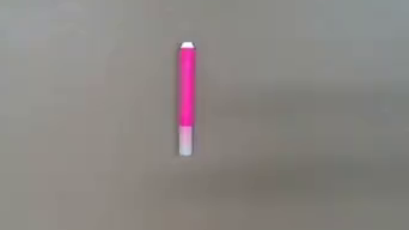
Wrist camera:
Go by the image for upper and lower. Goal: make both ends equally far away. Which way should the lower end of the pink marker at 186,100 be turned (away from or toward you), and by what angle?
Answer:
Turn it toward me by 6 degrees
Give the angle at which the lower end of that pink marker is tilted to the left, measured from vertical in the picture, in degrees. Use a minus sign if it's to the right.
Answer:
1
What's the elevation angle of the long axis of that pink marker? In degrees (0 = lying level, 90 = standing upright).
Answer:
0 degrees
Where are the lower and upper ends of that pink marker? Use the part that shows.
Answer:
186,156 and 187,42
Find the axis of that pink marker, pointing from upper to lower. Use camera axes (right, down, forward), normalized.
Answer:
x=-0.02, y=0.99, z=0.14
